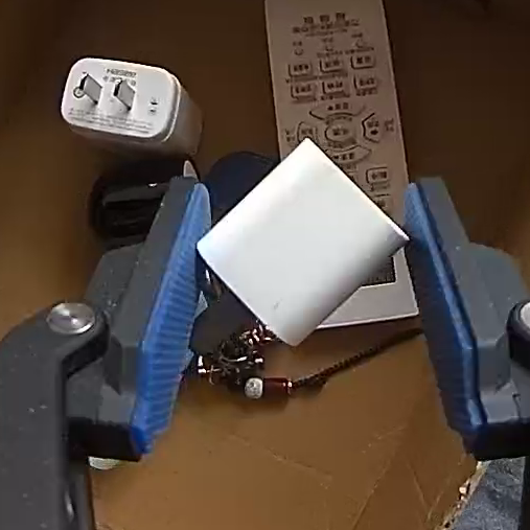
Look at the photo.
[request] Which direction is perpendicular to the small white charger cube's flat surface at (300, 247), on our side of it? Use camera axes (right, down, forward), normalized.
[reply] x=-0.18, y=0.05, z=-0.98
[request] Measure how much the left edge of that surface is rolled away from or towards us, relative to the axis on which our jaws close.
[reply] Away by 7°.
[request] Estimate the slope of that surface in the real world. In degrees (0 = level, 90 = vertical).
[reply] 4°.
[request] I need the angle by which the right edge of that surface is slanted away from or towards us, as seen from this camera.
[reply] Towards by 7°.
